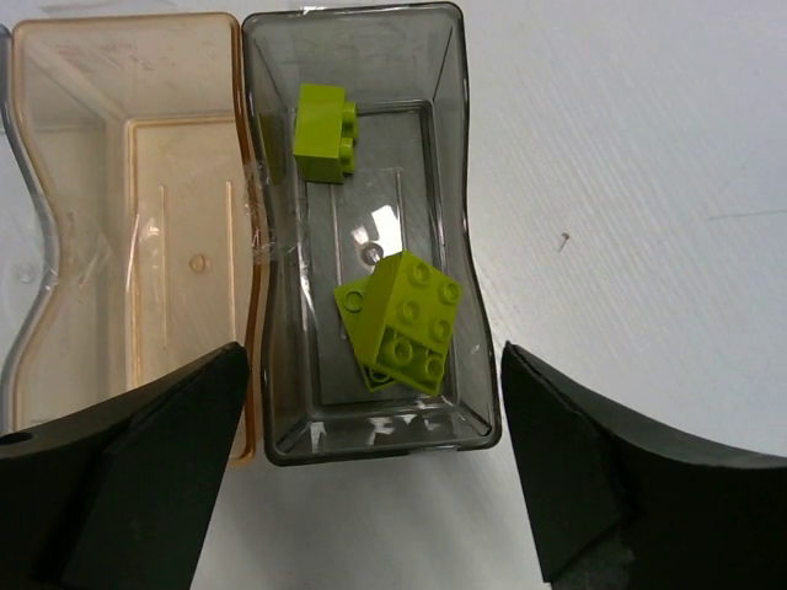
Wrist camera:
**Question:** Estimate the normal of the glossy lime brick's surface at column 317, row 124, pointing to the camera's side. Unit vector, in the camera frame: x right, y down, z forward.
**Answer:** [0.09, -0.07, -0.99]

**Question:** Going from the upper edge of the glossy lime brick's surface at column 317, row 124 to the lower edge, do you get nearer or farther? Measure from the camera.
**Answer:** nearer

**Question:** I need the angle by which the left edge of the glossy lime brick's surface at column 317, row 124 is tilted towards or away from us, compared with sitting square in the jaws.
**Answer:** 5 deg towards

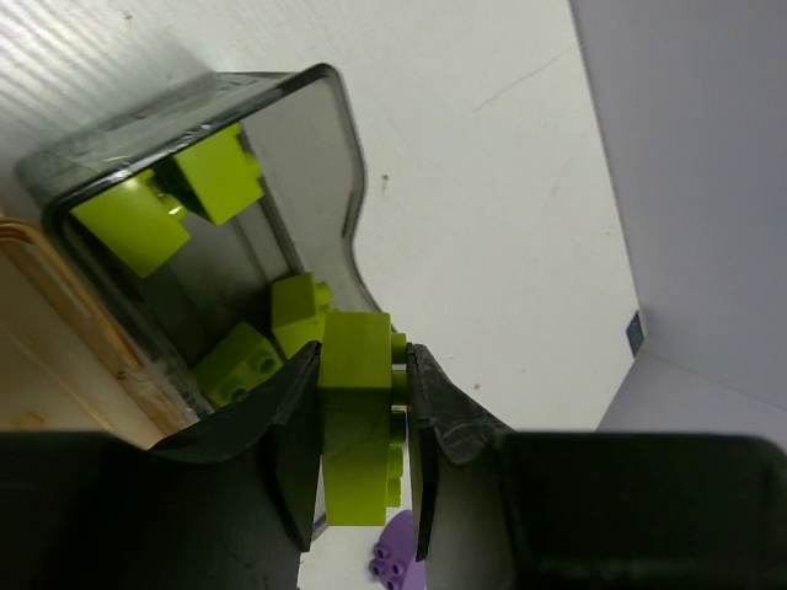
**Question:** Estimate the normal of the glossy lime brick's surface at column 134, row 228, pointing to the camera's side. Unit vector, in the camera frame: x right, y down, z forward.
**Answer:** [0.74, 0.33, -0.58]

